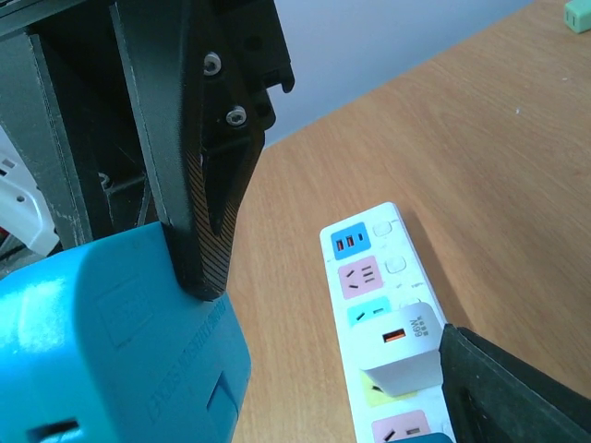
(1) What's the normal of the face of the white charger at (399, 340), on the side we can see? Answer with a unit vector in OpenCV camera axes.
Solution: x=-0.46, y=-0.60, z=-0.66
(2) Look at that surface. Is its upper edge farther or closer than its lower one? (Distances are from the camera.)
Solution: farther
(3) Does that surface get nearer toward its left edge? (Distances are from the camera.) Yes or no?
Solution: no
